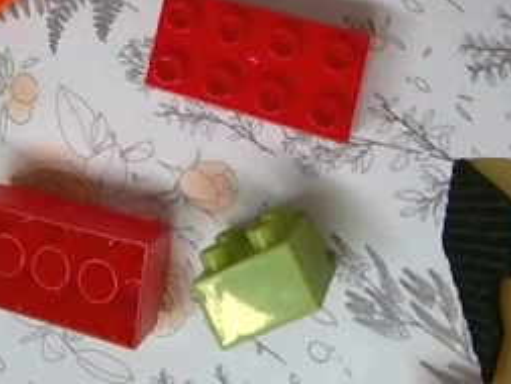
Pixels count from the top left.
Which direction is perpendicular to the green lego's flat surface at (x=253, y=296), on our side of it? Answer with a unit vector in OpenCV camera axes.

[-0.24, 0.23, -0.94]

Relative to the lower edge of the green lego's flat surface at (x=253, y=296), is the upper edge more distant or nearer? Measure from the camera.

Nearer

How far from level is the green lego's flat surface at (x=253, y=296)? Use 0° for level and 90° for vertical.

1°

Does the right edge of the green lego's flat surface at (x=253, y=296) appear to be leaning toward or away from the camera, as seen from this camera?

Toward

